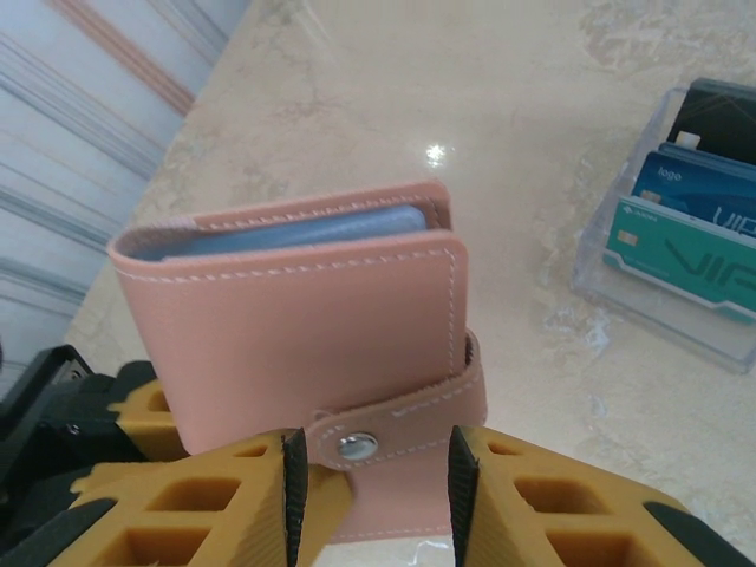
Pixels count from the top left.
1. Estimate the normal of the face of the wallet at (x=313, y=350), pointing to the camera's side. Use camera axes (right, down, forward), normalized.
(0.05, 0.54, -0.84)
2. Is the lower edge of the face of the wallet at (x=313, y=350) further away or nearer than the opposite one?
further away
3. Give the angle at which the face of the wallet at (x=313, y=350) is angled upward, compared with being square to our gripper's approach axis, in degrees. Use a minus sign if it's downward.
-5
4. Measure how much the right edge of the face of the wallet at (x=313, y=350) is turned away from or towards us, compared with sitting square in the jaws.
3° away from us
